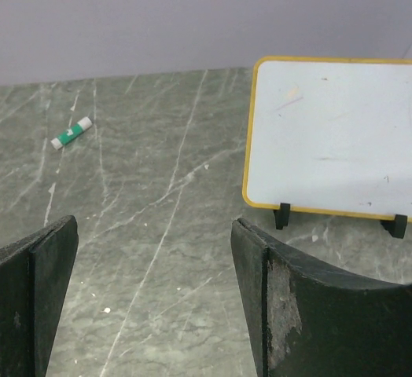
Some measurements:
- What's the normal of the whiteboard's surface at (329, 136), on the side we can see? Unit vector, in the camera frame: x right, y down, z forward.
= [-0.03, 0.02, -1.00]
